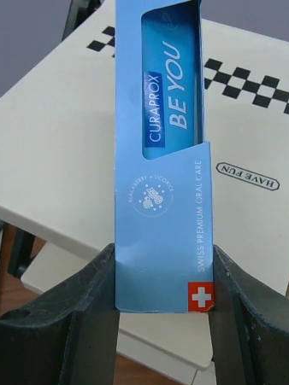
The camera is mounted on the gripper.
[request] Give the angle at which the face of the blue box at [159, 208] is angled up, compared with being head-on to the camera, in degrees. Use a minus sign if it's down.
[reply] 6
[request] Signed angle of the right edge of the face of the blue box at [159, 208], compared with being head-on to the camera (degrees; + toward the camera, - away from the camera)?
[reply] 4
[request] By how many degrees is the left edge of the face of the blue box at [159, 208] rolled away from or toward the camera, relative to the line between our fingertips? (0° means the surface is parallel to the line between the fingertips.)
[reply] away from the camera by 2°
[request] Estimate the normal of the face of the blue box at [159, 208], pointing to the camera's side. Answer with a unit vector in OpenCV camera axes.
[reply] x=-0.11, y=-0.16, z=-0.98
